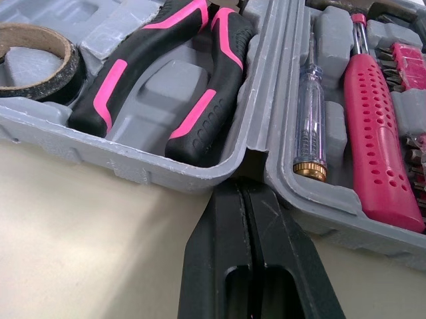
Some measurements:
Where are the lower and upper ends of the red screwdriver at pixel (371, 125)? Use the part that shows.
(388, 232) and (353, 15)
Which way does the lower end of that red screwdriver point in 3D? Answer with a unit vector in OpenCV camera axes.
x=-0.23, y=0.79, z=-0.57
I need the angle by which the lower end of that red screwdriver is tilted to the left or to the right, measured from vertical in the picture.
9° to the right
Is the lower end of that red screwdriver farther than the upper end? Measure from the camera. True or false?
false
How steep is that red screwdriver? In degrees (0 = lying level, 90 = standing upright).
6°
